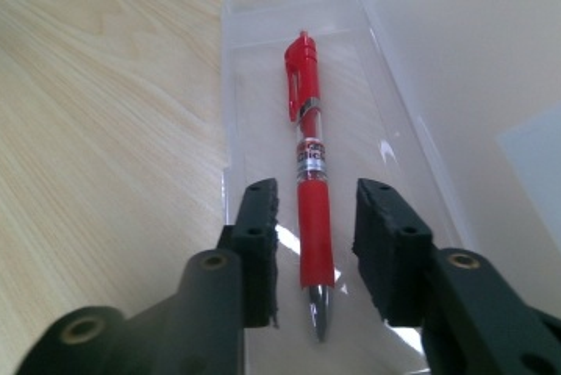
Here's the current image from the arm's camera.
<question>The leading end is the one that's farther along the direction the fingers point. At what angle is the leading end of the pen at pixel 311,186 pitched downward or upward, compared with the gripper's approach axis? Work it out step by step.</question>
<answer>Ends: upper 299,32; lower 323,341
Axis, lower to upper (right, down, forward): x=-0.02, y=-0.85, z=0.53
Fingers: x=0.01, y=-0.30, z=0.96
Result: up by 41°</answer>
